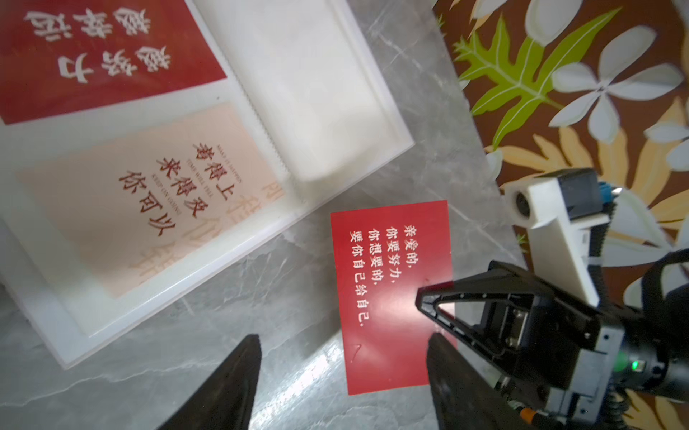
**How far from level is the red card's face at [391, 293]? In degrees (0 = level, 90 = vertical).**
37°

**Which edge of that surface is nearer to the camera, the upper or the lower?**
upper

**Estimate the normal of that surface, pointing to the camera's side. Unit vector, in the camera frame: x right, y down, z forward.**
[0.01, 0.09, -1.00]

